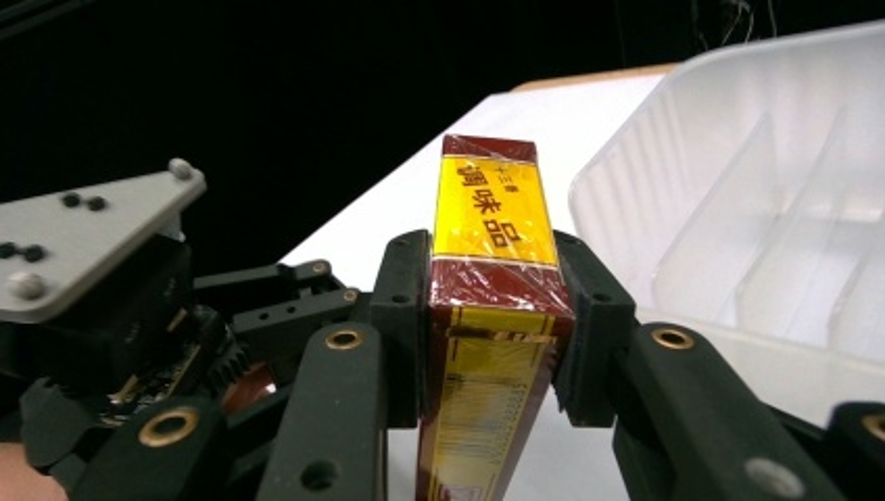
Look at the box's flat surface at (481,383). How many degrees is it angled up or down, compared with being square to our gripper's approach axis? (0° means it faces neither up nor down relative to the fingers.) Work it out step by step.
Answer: Normal (right, down, forward): x=-0.04, y=0.58, z=-0.81
Fingers: x=-0.01, y=-0.29, z=0.96
Result: Down by 18 deg
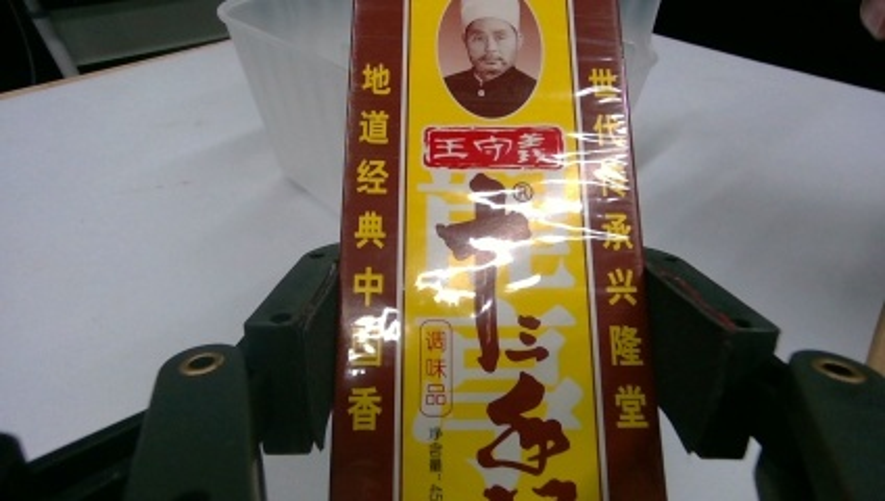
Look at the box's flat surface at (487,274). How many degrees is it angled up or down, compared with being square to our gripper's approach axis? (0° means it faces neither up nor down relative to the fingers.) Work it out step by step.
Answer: Normal (right, down, forward): x=0.00, y=-0.21, z=-0.98
Fingers: x=0.00, y=-0.32, z=0.95
Result: Up by 31 deg
